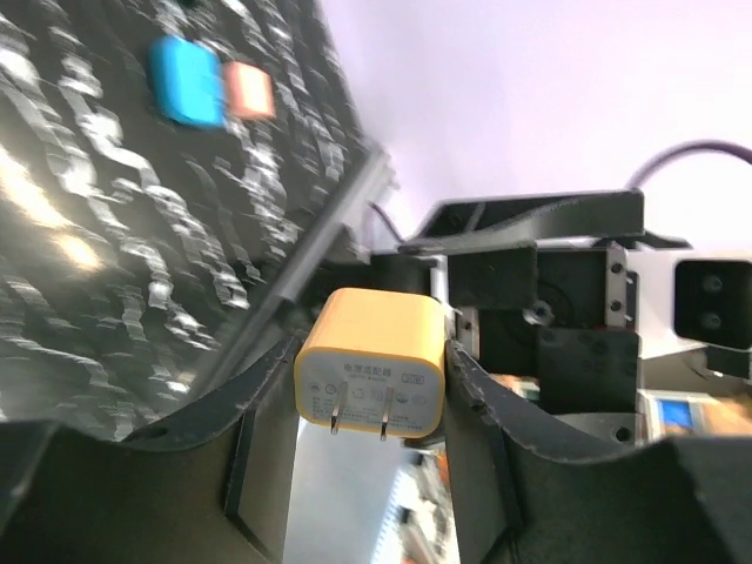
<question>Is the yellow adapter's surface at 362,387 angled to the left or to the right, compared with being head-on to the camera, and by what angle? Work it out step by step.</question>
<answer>Normal (right, down, forward): x=-0.11, y=0.36, z=-0.93
Result: 9° to the left</answer>
